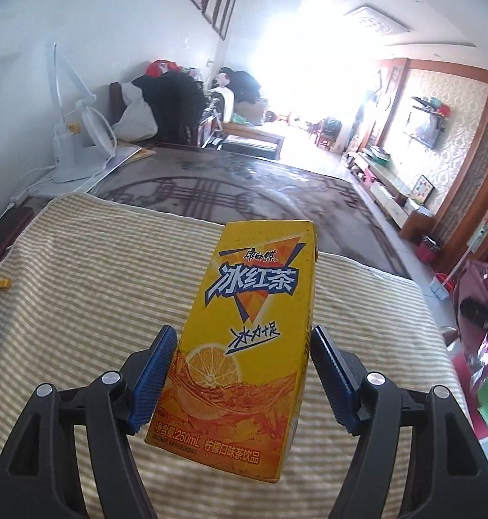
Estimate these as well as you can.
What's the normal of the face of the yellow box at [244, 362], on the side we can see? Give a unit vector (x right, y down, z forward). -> (-0.20, -0.65, -0.73)
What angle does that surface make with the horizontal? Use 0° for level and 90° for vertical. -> 24 deg
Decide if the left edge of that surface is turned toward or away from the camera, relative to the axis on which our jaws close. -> Away from the camera
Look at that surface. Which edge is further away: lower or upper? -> The upper edge
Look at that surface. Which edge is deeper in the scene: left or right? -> The left edge
